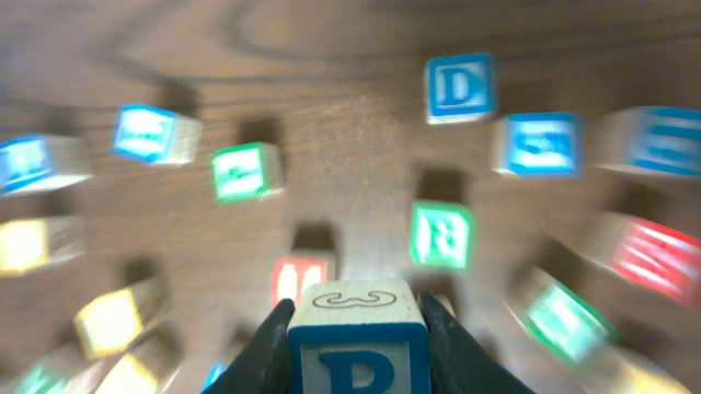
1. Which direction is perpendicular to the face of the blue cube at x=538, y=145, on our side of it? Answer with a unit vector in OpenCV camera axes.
x=-0.18, y=0.06, z=-0.98
